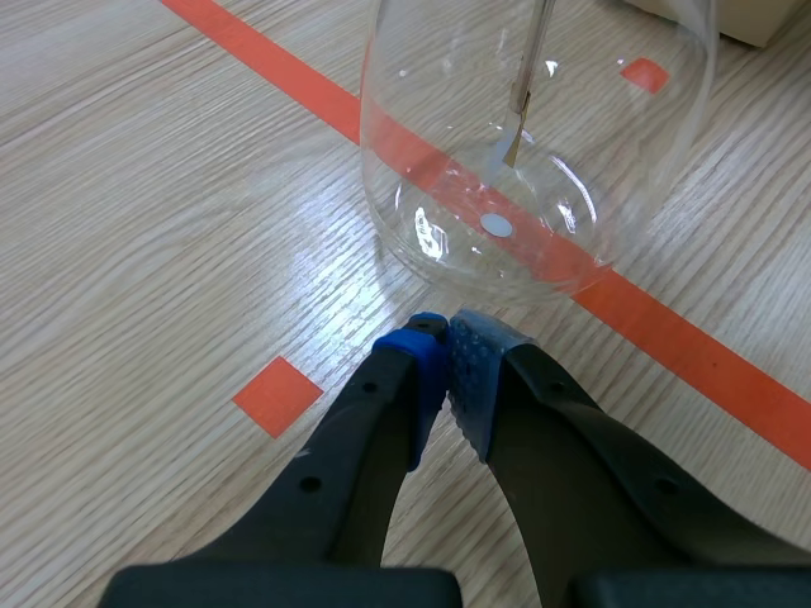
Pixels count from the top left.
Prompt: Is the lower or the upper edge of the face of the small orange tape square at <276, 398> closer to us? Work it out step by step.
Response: Normal (right, down, forward): (-0.01, -0.51, -0.86)
Result: lower

